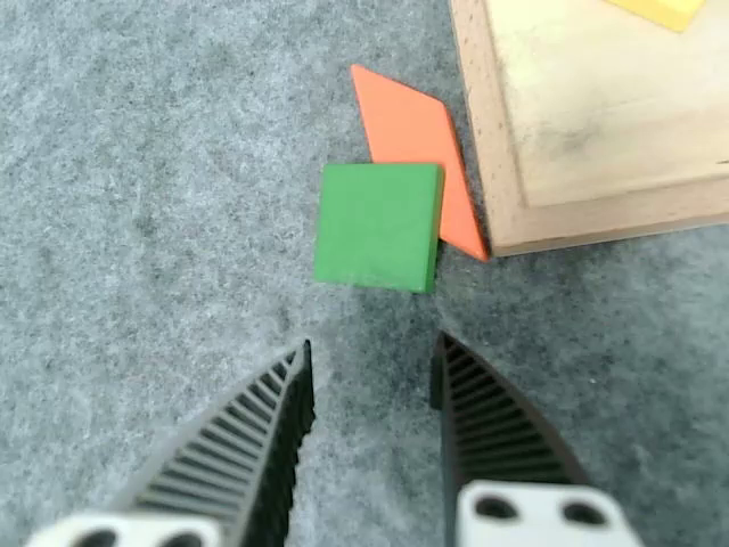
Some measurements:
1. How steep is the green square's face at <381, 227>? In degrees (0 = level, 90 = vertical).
1 degree
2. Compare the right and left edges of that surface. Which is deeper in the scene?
the left edge
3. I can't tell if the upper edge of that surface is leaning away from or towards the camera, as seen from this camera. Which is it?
away from the camera
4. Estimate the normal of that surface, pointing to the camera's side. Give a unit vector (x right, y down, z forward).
x=-0.22, y=-0.20, z=-0.95
